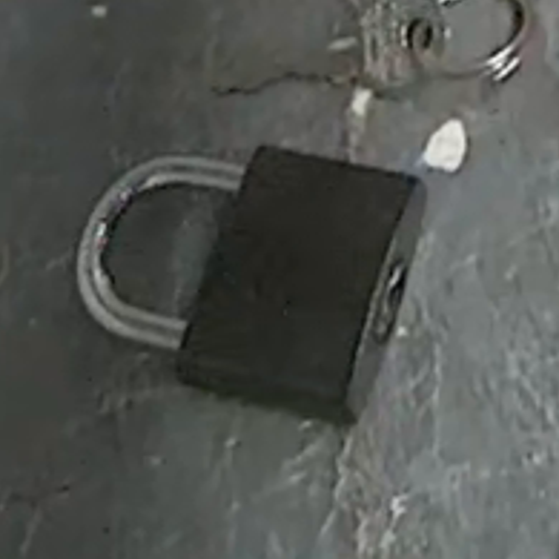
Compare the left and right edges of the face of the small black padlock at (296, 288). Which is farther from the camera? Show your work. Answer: Normal (right, down, forward): x=-0.27, y=-0.36, z=-0.89
Result: Left.
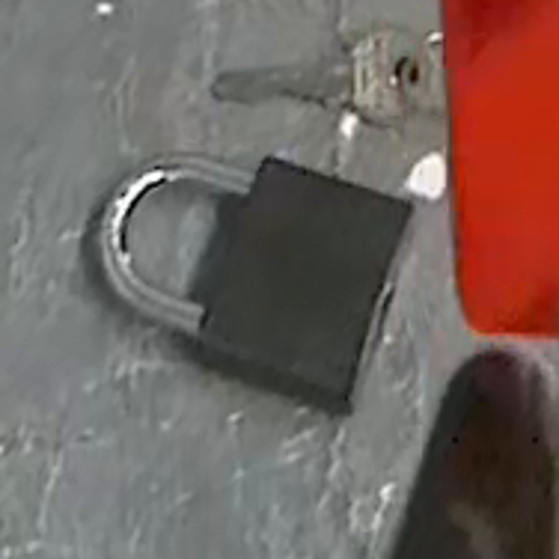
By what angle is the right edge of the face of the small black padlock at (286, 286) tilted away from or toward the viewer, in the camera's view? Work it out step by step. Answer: Normal (right, down, forward): x=-0.10, y=-0.35, z=-0.93
Result: 6° toward.
